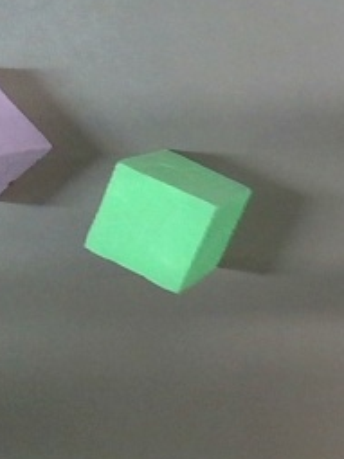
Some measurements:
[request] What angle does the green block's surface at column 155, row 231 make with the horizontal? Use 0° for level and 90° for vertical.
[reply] 2°.
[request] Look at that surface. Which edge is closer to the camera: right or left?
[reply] Right.
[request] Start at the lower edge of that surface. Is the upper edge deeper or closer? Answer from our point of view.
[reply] Closer.
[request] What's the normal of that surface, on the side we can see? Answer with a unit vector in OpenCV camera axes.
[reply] x=-0.44, y=0.21, z=-0.87
